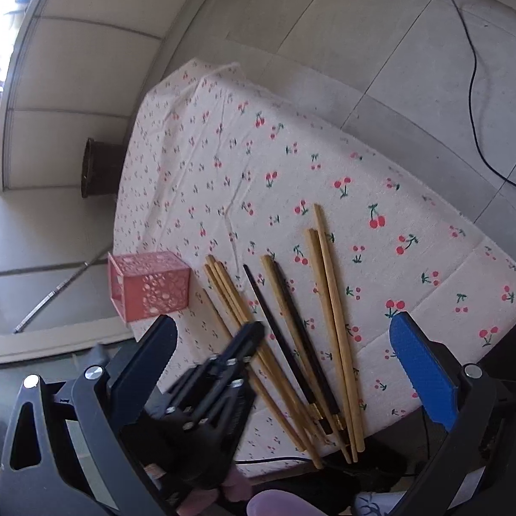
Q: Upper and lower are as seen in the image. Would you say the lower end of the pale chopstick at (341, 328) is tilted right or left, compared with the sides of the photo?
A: right
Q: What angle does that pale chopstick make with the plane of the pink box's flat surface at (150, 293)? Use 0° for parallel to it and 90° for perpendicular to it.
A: 33 degrees
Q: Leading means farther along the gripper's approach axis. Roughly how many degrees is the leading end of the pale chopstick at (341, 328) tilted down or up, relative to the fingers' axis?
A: up by 70 degrees
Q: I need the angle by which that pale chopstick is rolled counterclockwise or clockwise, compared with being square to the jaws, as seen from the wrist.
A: counterclockwise by 13 degrees
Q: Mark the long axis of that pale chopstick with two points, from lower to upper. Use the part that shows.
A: (360, 452) and (314, 203)
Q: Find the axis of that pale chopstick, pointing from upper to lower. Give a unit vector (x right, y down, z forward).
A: (0.20, 0.98, -0.05)
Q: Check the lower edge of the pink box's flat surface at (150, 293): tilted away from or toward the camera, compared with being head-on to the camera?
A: away from the camera
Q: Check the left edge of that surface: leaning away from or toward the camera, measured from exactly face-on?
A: toward the camera
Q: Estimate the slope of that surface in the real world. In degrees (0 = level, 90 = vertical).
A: 88 degrees
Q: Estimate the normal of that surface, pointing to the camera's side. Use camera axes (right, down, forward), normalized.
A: (0.71, 0.37, -0.60)
